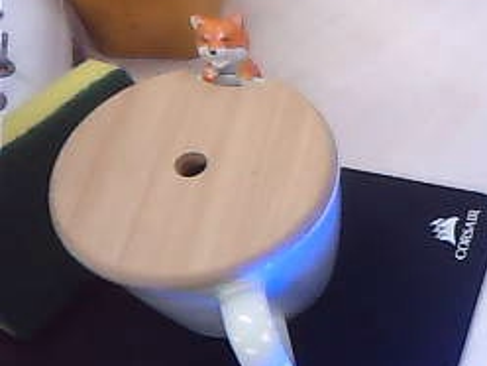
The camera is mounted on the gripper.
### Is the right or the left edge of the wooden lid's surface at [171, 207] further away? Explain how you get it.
Normal (right, down, forward): x=-0.23, y=-0.56, z=-0.80
Result: Left

